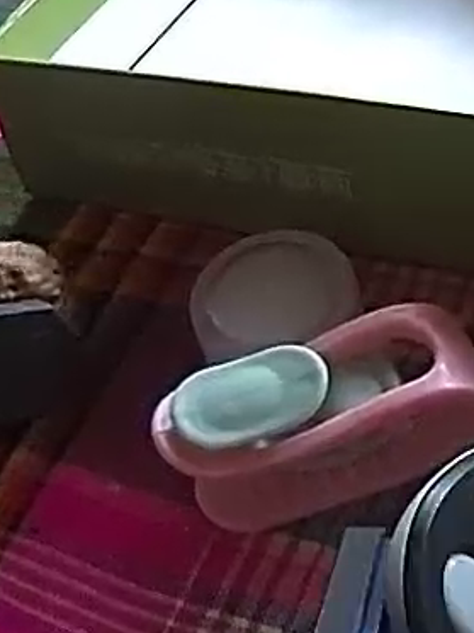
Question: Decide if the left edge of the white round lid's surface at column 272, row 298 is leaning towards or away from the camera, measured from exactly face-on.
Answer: away

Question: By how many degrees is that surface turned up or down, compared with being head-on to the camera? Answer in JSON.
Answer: {"direction": "up", "degrees": 42}

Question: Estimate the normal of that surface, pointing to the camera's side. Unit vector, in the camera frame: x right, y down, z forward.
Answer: (-0.25, -0.64, -0.73)

